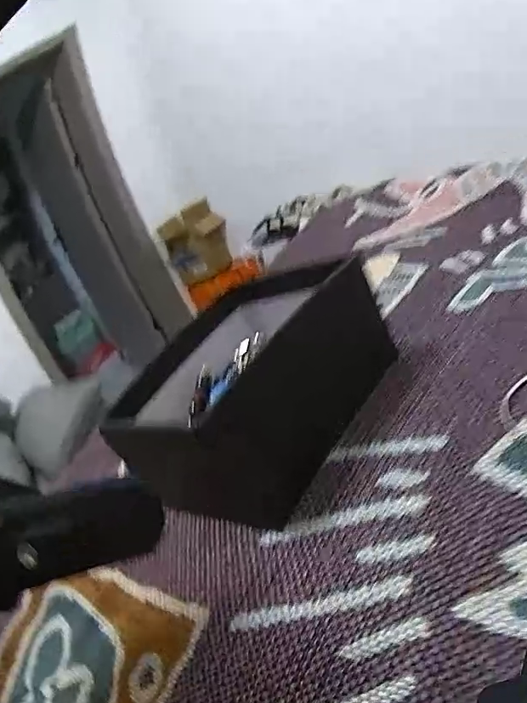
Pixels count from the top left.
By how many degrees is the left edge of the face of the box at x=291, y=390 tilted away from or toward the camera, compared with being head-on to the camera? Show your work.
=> Normal (right, down, forward): (0.64, -0.04, -0.77)
Result: 43° toward the camera
